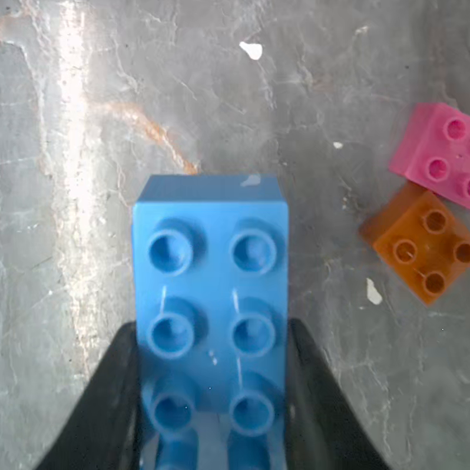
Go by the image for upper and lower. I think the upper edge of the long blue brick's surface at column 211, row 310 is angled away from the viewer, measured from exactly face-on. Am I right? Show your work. Normal (right, down, forward): x=-0.02, y=0.28, z=-0.96
Result: No
